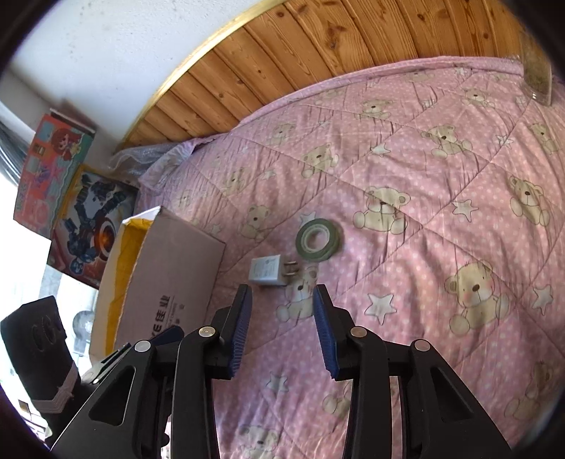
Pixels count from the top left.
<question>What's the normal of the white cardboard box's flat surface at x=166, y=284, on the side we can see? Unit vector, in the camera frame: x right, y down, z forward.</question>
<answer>x=0.82, y=-0.04, z=-0.57</answer>
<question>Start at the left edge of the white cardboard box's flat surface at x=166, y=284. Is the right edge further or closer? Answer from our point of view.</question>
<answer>further</answer>
